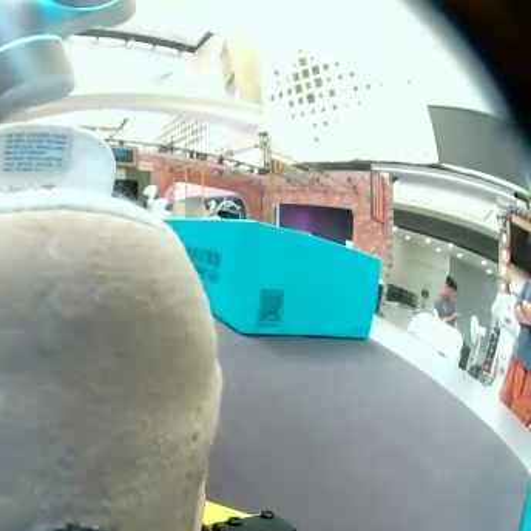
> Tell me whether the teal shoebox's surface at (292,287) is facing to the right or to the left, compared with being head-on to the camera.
Right.
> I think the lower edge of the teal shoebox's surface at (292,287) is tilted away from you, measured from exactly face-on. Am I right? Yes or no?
Yes.
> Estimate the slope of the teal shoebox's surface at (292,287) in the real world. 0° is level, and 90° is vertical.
90 deg.
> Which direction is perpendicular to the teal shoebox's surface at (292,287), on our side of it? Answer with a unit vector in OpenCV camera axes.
x=0.60, y=0.14, z=-0.79
